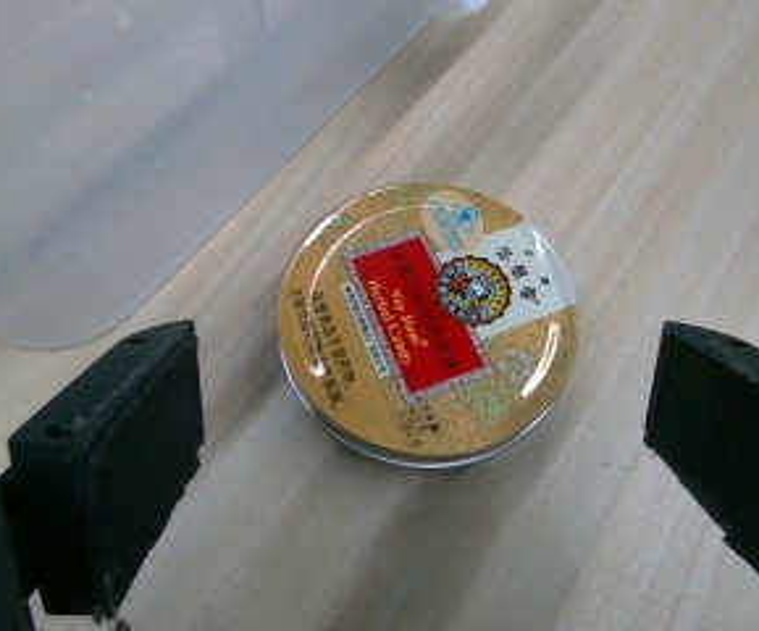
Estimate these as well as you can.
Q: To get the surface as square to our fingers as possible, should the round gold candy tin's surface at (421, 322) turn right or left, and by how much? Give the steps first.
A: Normal (right, down, forward): (0.02, -0.41, -0.91)
Fingers: (-0.01, -0.30, 0.95)
Result: turn it left by 1 degree
